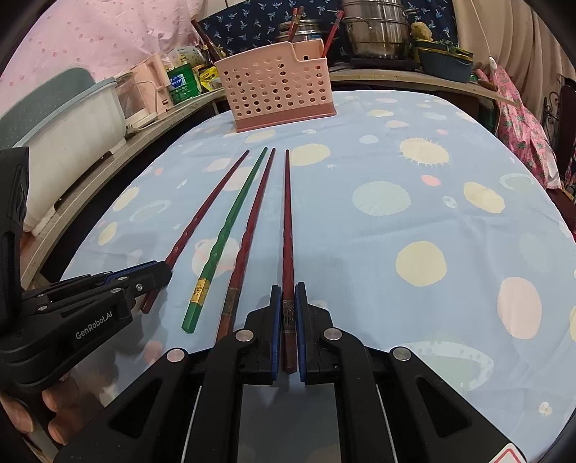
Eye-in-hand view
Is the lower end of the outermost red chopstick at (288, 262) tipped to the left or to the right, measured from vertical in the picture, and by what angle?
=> to the right by 1 deg
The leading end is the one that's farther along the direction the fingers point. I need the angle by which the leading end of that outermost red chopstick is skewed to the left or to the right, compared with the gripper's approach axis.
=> to the left by 1 deg
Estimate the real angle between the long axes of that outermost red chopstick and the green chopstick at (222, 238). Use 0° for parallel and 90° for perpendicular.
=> 10 deg
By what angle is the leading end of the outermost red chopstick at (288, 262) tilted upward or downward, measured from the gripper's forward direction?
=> upward by 30 deg
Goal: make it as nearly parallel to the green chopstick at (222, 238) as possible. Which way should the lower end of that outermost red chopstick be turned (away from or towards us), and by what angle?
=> turn it away from us by 5 deg
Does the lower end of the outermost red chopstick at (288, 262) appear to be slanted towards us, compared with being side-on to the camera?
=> yes
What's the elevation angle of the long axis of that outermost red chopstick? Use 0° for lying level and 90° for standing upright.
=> 2 deg
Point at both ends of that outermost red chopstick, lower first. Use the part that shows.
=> (289, 373) and (287, 149)
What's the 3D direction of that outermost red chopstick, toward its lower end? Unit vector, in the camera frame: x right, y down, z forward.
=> x=0.01, y=0.68, z=-0.73
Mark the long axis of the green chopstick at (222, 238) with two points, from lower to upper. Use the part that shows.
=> (186, 332) and (266, 147)
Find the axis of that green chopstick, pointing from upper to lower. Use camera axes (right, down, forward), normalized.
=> x=-0.15, y=0.72, z=-0.67
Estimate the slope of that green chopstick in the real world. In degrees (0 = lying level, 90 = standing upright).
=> 0 deg
